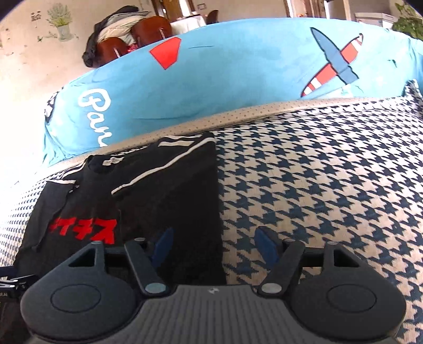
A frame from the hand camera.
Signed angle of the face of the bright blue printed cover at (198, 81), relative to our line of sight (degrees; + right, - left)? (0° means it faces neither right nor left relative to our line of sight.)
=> -9
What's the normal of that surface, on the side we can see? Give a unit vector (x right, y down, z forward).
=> (-0.09, 0.35, -0.93)
